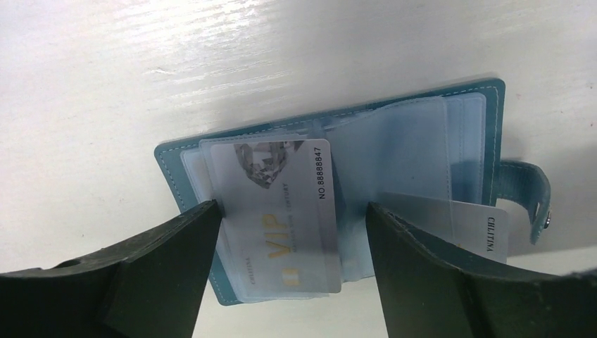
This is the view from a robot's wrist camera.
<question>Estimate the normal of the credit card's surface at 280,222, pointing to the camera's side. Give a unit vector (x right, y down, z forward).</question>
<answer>[-0.11, 0.40, -0.91]</answer>
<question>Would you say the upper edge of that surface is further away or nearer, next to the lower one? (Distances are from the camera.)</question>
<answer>nearer</answer>
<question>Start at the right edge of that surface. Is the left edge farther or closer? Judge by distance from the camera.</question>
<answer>farther</answer>
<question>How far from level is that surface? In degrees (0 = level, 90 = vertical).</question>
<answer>6 degrees</answer>
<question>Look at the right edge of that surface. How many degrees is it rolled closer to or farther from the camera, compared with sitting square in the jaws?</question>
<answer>5 degrees closer</answer>
